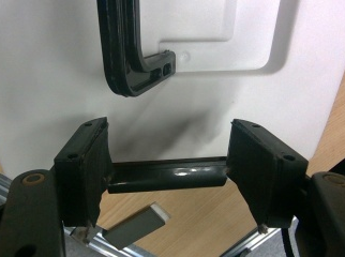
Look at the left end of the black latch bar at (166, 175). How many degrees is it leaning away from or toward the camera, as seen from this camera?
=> 6° toward.
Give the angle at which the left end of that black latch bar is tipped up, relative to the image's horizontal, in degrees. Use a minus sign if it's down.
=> -5
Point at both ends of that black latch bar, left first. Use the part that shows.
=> (108, 180) and (227, 169)
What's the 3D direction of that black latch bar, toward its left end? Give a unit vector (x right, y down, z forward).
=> [-0.99, 0.08, -0.14]
